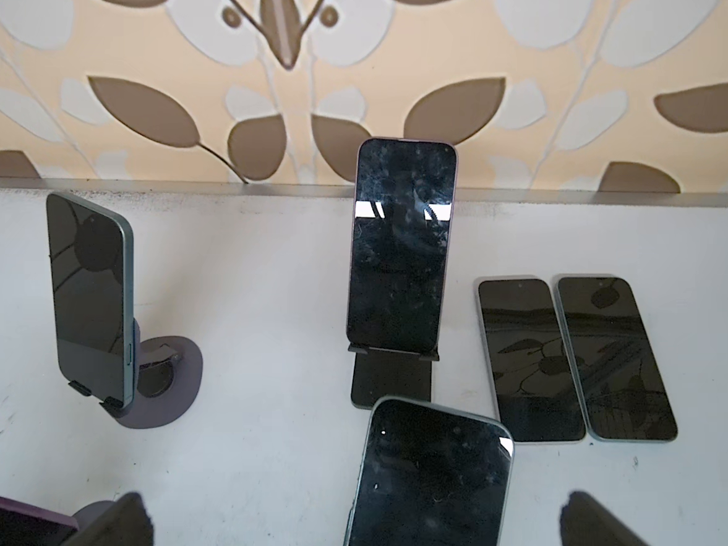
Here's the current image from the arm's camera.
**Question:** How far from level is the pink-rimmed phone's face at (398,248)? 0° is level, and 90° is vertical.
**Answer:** 46°

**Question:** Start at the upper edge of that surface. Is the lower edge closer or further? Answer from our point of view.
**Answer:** further

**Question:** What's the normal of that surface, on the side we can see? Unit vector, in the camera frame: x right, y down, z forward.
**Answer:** [-0.09, 0.21, -0.97]

